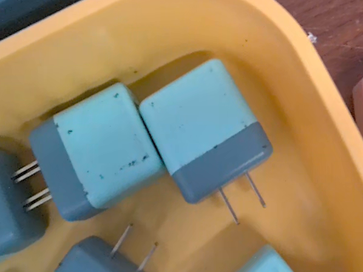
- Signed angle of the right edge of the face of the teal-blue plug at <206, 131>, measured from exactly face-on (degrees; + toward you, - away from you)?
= 6
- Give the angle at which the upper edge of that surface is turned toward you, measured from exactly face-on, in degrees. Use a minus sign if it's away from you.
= -6
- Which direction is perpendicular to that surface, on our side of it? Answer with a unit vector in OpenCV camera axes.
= x=-0.17, y=-0.10, z=-0.98
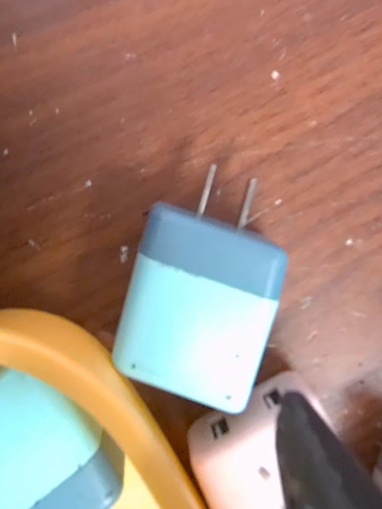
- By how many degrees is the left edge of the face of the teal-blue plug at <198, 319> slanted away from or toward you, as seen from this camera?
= toward me by 7°
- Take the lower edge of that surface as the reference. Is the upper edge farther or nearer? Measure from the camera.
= nearer
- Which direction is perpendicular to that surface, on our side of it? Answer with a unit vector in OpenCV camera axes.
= x=0.10, y=0.26, z=-0.96
